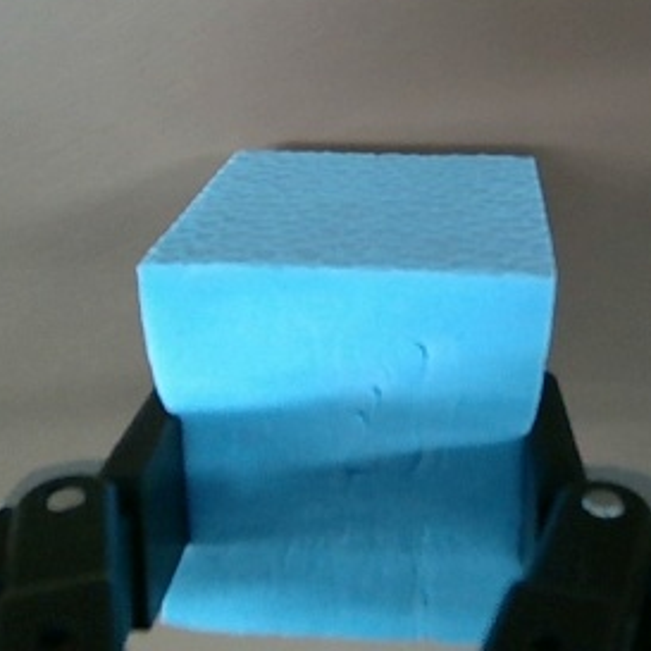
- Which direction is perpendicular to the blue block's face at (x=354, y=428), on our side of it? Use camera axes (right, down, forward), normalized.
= (-0.12, 0.46, -0.88)
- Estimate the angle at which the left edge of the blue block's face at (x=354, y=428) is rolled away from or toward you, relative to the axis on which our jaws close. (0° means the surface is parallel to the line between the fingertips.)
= 2° away from me
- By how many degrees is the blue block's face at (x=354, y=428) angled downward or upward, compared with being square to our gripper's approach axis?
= 6° downward
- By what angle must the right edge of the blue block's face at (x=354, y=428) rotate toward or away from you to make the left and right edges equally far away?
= turn it 6° away from me
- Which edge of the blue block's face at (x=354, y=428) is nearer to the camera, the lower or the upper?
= the upper edge
